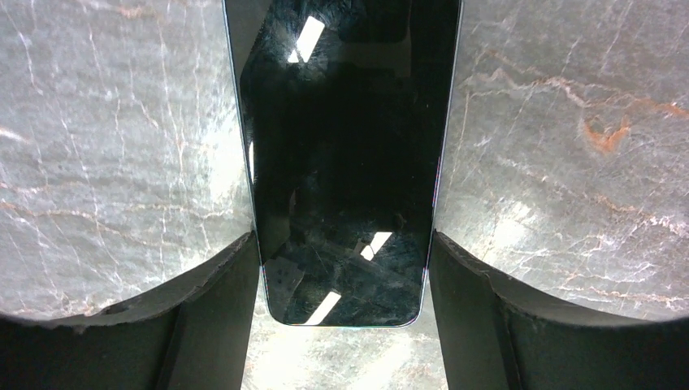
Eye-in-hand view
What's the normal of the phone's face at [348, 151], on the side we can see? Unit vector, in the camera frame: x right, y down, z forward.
(0.02, 0.42, -0.91)

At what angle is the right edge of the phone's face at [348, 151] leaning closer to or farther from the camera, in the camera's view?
Farther from the camera by 2°.

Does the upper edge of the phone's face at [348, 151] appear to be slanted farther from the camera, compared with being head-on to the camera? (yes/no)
No.

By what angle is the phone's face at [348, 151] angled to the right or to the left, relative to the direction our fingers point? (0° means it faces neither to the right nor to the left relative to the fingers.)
To the right by 2°.

